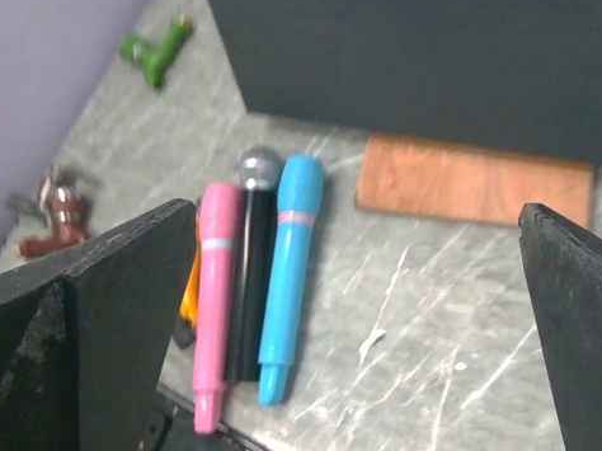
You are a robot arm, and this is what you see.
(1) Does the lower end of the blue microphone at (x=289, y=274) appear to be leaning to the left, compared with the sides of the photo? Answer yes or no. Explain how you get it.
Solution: Ends: lower (x=270, y=406); upper (x=306, y=154)
Result: Yes
